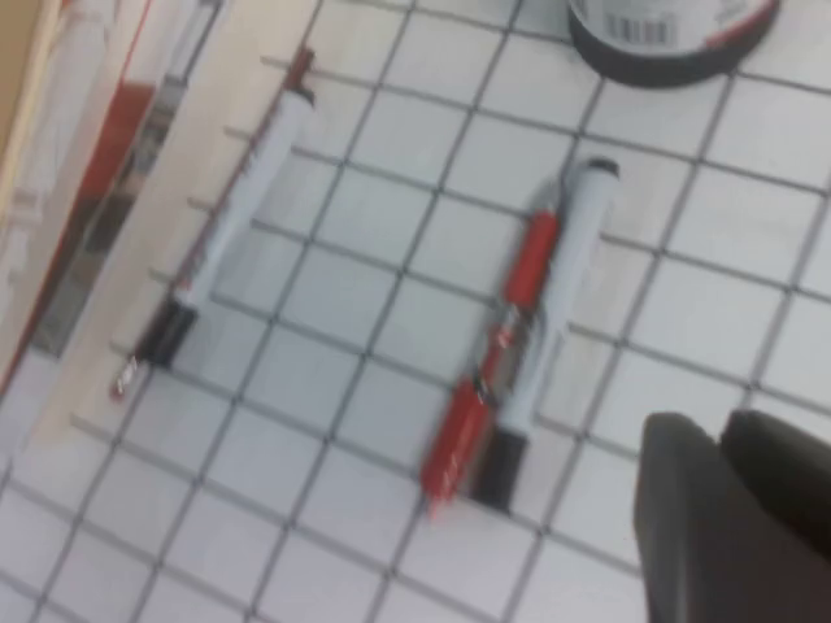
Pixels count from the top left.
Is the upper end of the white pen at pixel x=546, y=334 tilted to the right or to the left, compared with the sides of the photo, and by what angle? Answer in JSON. {"direction": "right", "degrees": 20}
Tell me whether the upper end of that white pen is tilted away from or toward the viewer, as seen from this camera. away
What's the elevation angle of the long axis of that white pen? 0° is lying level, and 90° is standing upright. 4 degrees
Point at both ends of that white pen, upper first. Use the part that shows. x=609, y=160 and x=486, y=504
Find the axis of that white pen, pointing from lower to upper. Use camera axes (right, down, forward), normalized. x=0.36, y=-0.91, z=0.20
